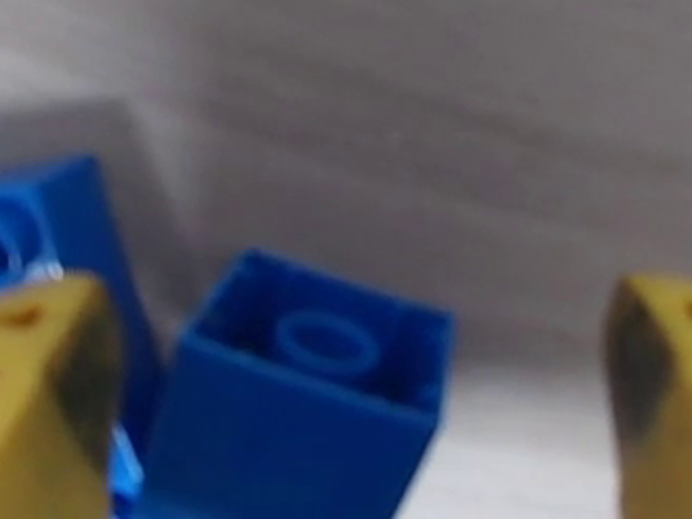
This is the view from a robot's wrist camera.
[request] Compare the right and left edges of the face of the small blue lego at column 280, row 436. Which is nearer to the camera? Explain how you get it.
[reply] Normal (right, down, forward): (-0.15, 0.32, -0.94)
Result: Right.
